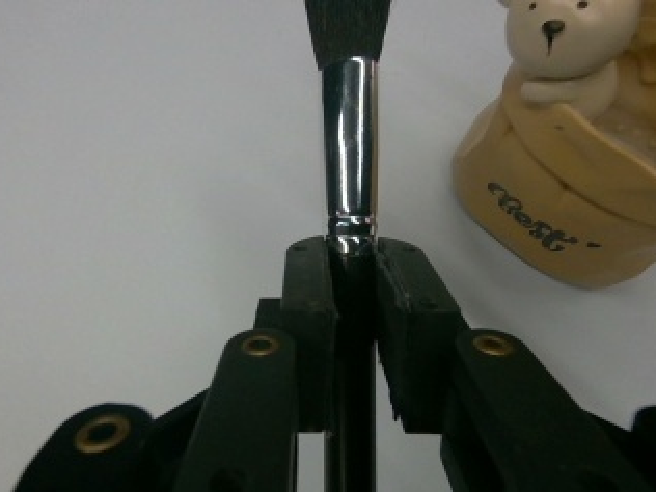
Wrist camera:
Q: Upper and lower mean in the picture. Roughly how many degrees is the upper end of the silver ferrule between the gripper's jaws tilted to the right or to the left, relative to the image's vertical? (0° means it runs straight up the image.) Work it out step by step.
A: Ends: upper (349, 59); lower (353, 254)
Result: Left by 1 degree.
